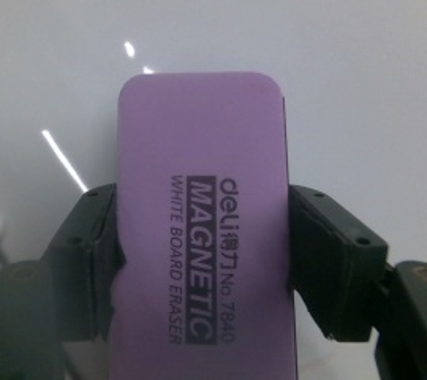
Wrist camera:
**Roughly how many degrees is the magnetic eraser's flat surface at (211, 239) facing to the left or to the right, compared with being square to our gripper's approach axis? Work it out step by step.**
Normal (right, down, forward): x=0.10, y=-0.11, z=-0.99
Fingers: x=-0.12, y=-0.29, z=0.95
Result: to the left by 2 deg

